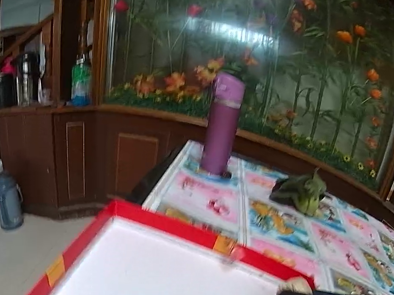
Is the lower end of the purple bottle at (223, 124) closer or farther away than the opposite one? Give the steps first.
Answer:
Ends: lower (212, 174); upper (230, 74)
Axis, upper to lower (right, down, forward): [-0.18, 0.95, 0.26]
Result: farther away
